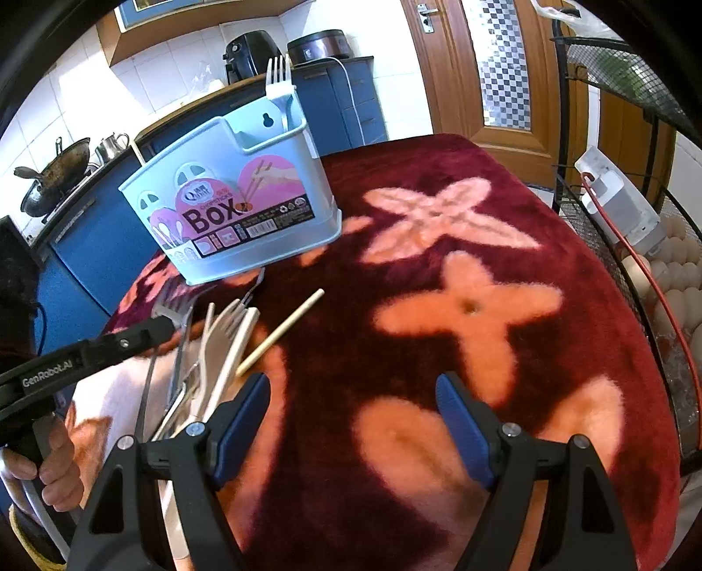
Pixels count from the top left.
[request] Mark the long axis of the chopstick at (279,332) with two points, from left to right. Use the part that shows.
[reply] (235,375) and (323,289)
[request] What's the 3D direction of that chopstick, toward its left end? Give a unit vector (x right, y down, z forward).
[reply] x=-0.65, y=0.64, z=-0.41
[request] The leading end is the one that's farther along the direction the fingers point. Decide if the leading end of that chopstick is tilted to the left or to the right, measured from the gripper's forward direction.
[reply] To the right
